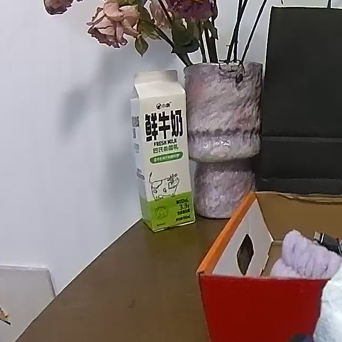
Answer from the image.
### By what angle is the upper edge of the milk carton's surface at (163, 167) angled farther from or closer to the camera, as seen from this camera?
closer to the camera by 8°

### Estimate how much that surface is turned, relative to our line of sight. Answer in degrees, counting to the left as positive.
-15

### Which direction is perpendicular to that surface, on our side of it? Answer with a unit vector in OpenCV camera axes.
x=0.27, y=0.14, z=-0.95

